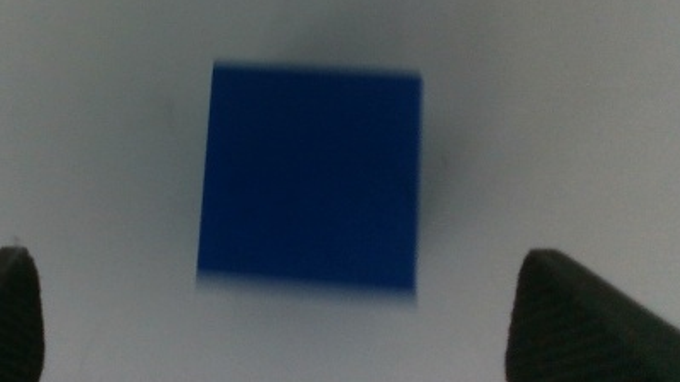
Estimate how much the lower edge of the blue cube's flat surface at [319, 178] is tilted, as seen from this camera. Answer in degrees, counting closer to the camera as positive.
6

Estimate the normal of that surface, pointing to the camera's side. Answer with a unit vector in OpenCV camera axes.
x=0.01, y=-0.08, z=-1.00

